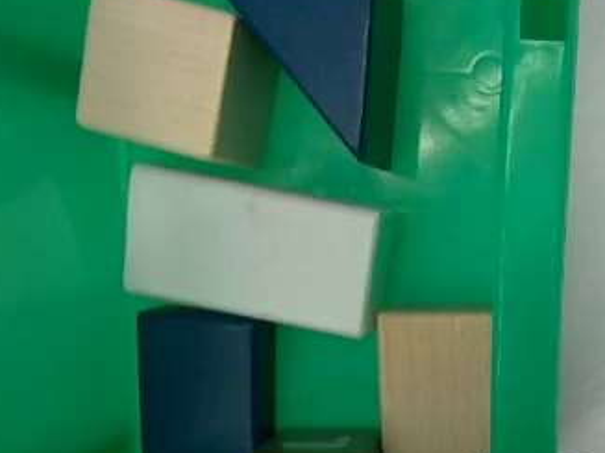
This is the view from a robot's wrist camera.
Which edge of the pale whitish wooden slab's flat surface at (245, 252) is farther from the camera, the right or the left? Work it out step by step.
Normal (right, down, forward): [-0.39, 0.00, -0.92]
Result: left
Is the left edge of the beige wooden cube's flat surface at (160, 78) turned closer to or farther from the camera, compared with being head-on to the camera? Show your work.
Normal (right, down, forward): [-0.39, -0.04, -0.92]
Result: farther
